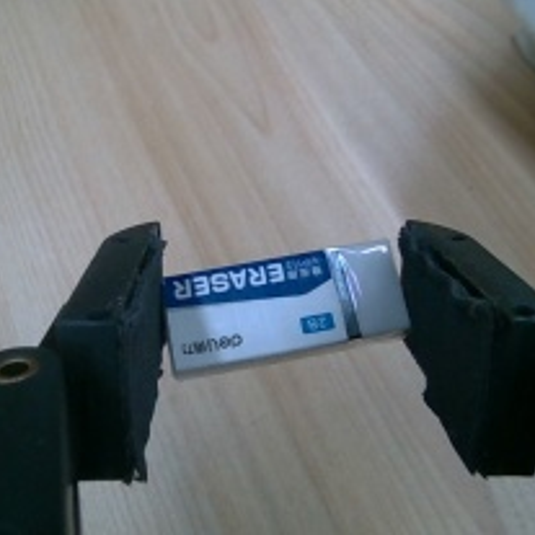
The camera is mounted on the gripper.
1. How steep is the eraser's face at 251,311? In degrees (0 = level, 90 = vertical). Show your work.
Normal (right, down, forward): (-0.01, -0.22, -0.97)
Up: (0.05, -0.37, -0.93)
Result: 10 degrees.
